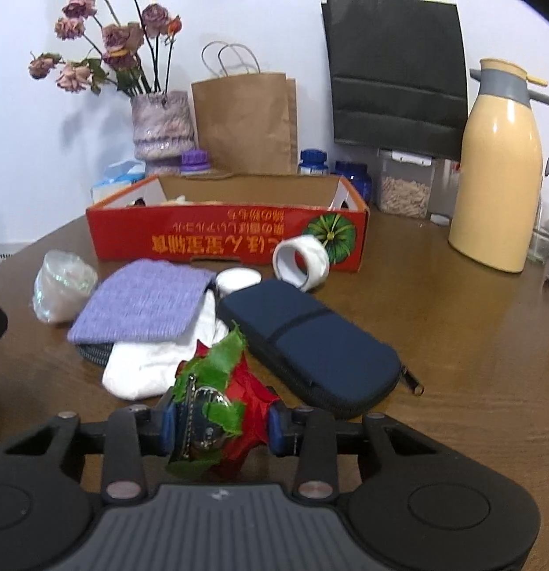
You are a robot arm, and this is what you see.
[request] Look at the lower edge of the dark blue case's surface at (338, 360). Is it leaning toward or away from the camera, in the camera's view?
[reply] toward
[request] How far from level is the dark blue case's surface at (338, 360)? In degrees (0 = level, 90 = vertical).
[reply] 6°
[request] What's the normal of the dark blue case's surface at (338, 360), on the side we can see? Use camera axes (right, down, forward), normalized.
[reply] (0.06, -0.83, -0.55)
